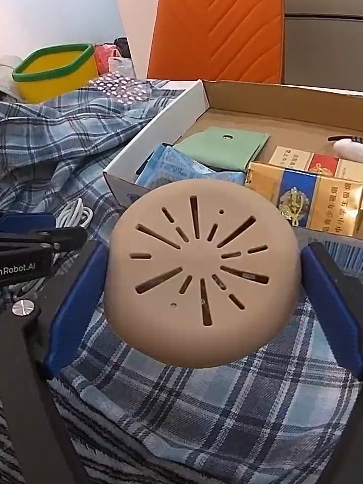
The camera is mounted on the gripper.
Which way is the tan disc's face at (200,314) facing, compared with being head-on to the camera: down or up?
Up.

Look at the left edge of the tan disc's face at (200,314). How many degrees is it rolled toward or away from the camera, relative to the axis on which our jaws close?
Away by 2 degrees.

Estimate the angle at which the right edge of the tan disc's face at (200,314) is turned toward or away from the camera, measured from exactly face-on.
Toward by 2 degrees.

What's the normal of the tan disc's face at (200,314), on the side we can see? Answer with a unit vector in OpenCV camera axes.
[-0.08, -0.44, -0.89]

